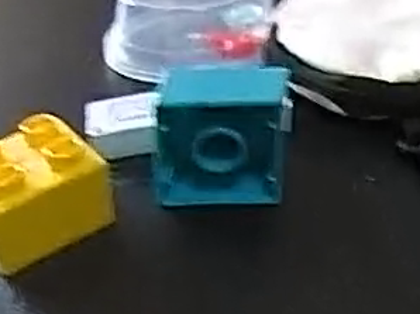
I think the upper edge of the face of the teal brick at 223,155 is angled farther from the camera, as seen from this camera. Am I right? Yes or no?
no
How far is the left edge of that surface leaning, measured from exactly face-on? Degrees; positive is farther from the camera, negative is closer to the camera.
5
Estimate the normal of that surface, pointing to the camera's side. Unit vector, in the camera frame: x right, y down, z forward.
(-0.09, 0.50, -0.86)
